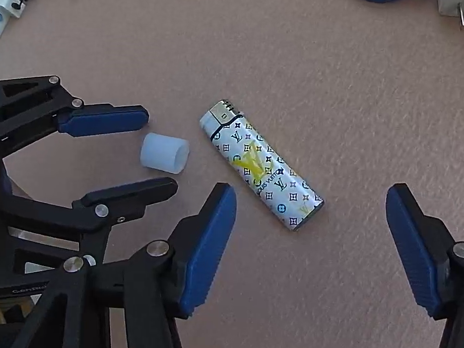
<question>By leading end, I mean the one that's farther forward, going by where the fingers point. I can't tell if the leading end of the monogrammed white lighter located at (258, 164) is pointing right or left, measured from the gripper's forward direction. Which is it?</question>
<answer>left</answer>
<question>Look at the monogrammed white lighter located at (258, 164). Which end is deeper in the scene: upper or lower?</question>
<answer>upper</answer>
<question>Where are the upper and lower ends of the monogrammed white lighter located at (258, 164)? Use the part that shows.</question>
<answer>(208, 109) and (310, 218)</answer>
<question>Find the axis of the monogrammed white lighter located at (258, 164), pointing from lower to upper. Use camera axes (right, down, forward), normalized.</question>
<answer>(-0.61, -0.71, 0.35)</answer>
